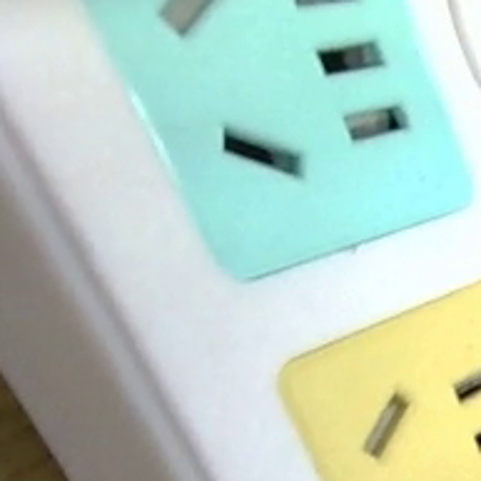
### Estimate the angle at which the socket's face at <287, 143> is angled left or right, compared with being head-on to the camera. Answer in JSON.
{"direction": "right", "degrees": 29}

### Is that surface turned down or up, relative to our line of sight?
Up.

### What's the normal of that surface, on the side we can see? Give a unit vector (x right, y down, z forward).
[0.43, -0.20, -0.88]

